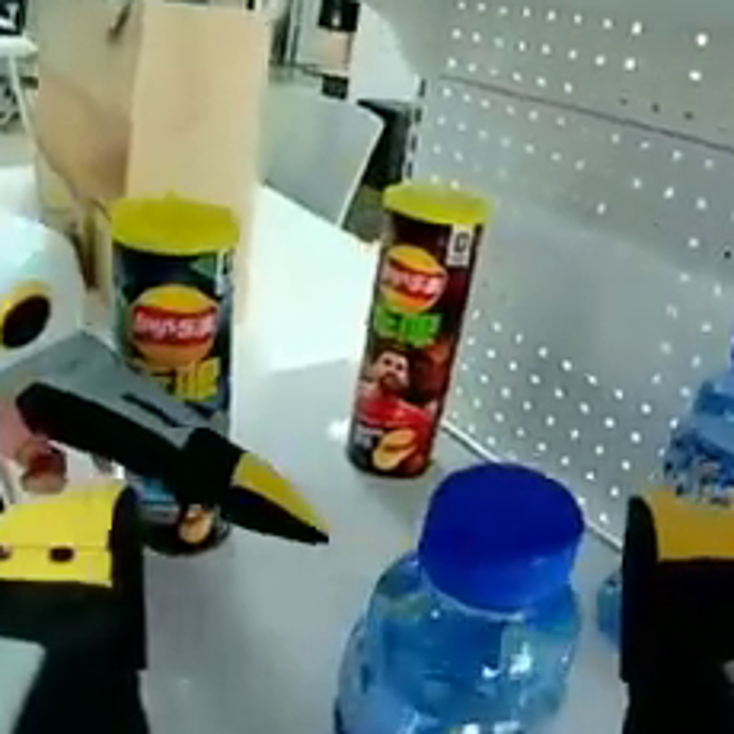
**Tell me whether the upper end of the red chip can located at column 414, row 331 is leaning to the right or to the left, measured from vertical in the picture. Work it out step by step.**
Ends: upper column 444, row 184; lower column 383, row 477
Result: to the right

